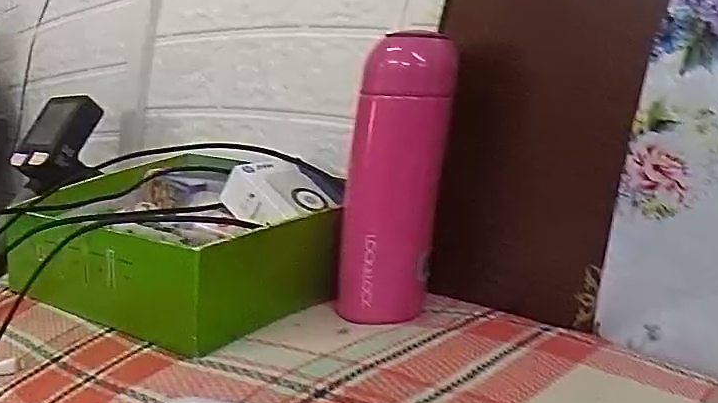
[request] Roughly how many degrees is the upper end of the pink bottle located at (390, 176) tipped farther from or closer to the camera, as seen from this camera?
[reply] closer by 7°
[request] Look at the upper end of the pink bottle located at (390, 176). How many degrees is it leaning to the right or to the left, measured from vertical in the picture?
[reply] right by 8°
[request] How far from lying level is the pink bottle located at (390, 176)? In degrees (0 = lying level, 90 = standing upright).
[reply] 85°
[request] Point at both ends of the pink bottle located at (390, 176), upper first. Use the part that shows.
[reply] (416, 31) and (376, 323)
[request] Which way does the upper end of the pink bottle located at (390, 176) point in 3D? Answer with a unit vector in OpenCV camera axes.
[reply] (0.05, -0.99, -0.15)
